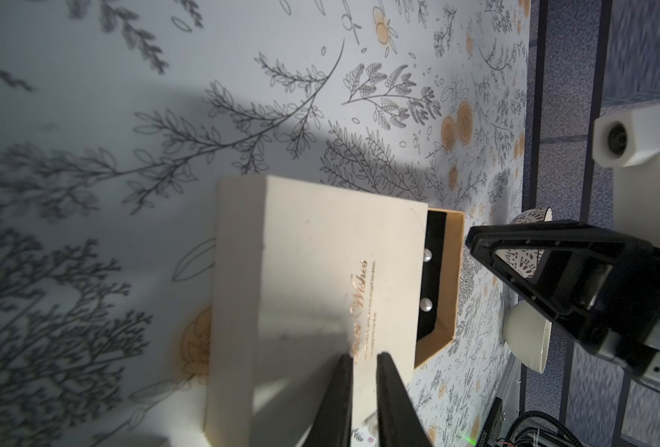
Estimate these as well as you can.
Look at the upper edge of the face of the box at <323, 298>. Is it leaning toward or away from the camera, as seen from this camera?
Toward
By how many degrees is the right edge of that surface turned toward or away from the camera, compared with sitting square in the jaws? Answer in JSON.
{"direction": "away", "degrees": 46}
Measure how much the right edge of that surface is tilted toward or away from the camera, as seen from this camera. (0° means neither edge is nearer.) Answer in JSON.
{"direction": "away", "degrees": 41}
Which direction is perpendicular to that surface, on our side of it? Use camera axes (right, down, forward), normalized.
x=0.64, y=0.11, z=-0.76
